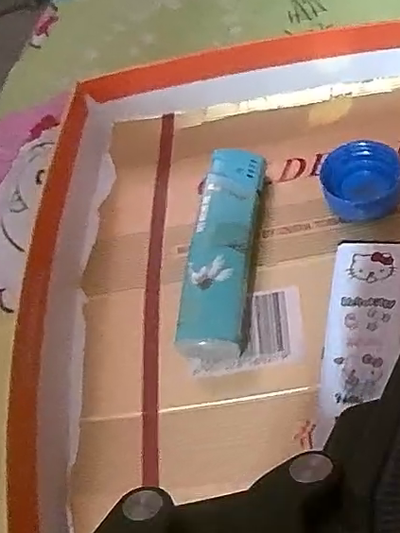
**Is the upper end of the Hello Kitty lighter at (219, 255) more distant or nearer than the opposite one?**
more distant

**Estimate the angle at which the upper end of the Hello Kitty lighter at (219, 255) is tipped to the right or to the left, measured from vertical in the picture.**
right by 8 degrees

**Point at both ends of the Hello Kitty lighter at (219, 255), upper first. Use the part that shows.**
(238, 149) and (208, 362)

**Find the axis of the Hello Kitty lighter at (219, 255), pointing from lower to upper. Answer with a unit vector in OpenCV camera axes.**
x=0.15, y=-0.84, z=0.53

